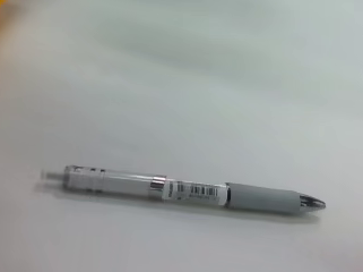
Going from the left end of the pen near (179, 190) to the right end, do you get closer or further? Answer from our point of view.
further
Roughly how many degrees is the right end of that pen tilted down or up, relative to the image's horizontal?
6° down
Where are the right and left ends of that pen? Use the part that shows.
(325, 207) and (41, 176)
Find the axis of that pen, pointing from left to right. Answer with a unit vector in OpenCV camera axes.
[0.96, 0.11, 0.26]
